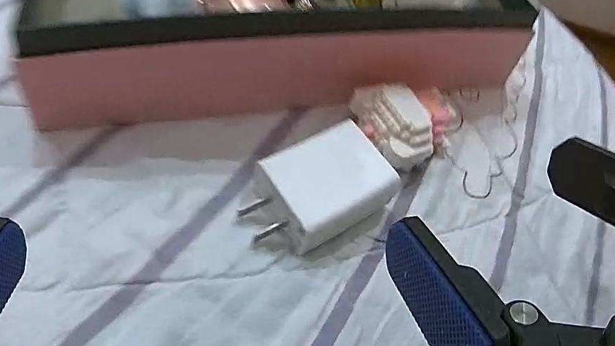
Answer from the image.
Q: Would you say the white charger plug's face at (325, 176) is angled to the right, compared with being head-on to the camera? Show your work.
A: Normal (right, down, forward): x=0.21, y=-0.52, z=-0.83
Result: yes
